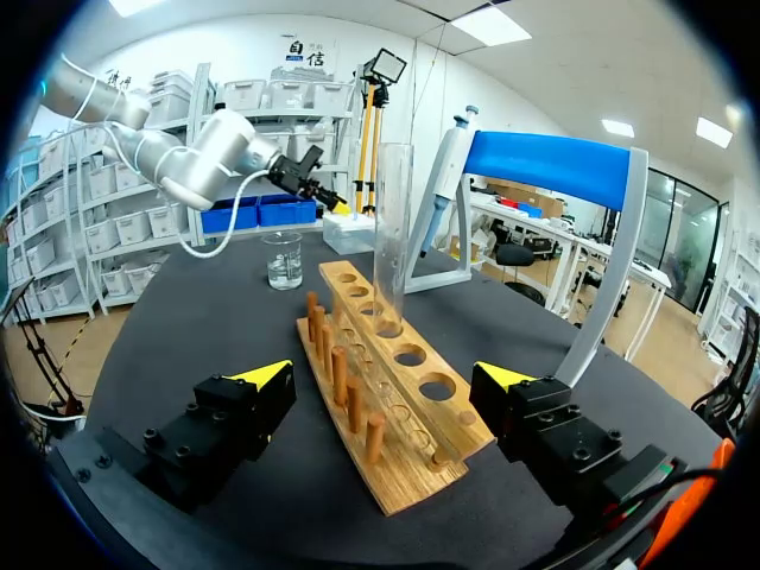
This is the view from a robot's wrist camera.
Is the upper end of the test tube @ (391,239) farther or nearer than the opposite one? nearer
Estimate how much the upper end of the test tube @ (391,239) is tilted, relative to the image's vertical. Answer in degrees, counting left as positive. -2
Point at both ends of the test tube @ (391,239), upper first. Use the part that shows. (395,143) and (387,336)
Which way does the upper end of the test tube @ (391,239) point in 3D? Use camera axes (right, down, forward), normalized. [0.02, -0.90, -0.44]
